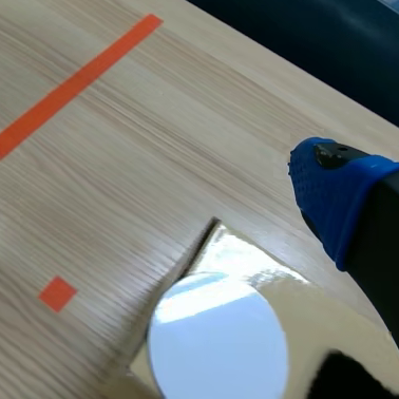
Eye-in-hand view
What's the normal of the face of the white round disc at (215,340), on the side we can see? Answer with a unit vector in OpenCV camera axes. (0.29, -0.46, -0.84)
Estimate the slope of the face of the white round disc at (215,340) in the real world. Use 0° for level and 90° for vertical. 2 degrees
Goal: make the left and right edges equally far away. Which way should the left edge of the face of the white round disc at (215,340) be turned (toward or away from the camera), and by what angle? turn it away from the camera by 19 degrees
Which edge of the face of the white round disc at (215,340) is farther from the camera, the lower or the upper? the upper edge
